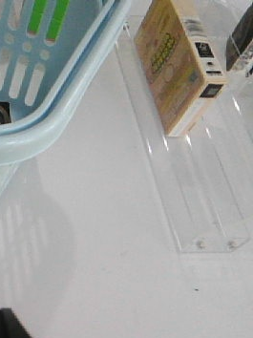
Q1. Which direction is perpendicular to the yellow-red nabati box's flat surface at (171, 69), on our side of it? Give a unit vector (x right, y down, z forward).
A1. (-0.90, -0.01, -0.44)

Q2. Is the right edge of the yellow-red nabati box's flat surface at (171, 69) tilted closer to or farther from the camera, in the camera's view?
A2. closer

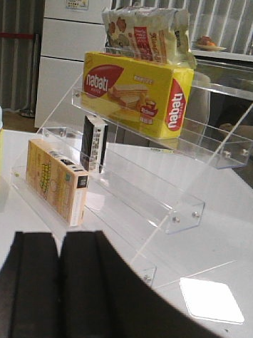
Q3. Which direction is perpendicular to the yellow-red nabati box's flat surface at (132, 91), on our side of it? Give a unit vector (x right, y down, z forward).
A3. (-0.76, 0.14, -0.64)

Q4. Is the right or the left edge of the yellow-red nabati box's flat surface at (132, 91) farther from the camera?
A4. left

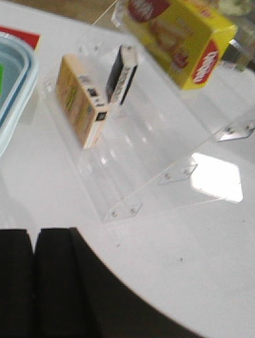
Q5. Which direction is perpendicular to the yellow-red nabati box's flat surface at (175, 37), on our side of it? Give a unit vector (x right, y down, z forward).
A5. (-0.83, 0.16, -0.54)

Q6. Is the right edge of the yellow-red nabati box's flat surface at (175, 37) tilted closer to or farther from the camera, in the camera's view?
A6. closer

